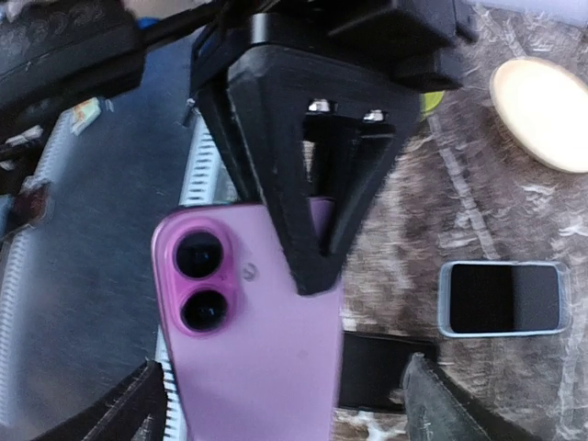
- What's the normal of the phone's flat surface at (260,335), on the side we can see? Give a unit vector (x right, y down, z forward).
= x=0.42, y=0.14, z=-0.90
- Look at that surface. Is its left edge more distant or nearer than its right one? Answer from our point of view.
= nearer
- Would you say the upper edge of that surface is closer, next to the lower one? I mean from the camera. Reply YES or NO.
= YES
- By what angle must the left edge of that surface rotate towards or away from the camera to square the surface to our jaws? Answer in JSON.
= {"turn": "away", "degrees": 23}
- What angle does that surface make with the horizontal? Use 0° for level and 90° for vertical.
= 45 deg
